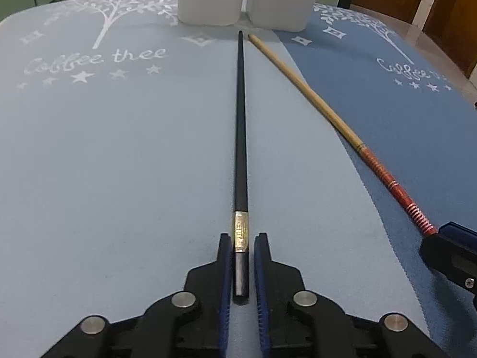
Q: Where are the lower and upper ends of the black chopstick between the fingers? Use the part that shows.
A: <241, 302> and <240, 31>
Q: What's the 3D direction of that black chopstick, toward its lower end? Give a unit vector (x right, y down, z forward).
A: x=0.00, y=0.79, z=-0.61
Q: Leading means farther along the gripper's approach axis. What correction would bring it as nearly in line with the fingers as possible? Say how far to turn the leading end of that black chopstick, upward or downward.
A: turn it 34° downward
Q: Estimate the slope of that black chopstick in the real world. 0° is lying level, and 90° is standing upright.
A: 0°
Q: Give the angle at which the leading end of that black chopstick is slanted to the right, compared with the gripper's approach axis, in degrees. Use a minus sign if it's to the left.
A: 0
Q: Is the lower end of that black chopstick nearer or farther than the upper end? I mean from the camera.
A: nearer
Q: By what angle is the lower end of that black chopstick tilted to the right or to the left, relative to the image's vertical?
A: 0°
